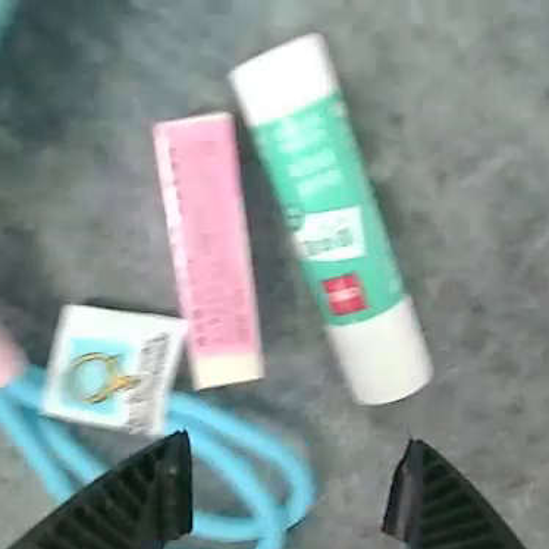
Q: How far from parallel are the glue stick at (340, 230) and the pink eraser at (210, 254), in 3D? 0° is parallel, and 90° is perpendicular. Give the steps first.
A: Ends: upper (275, 48); lower (400, 399)
Axis, lower to upper (right, down, forward): [-0.36, -0.91, -0.19]
Other ends: upper (188, 117); lower (230, 383)
Other axis, lower to upper: [-0.13, -0.97, -0.20]
Result: 14°
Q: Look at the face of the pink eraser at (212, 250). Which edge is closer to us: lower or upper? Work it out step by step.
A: Normal (right, down, forward): [0.08, 0.19, -0.98]
Result: Upper
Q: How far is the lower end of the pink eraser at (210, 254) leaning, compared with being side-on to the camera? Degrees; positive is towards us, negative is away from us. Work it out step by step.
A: Ends: lower (230, 383); upper (188, 117)
Axis, upper to lower (right, down, forward): [0.13, 0.97, 0.20]
Result: -10
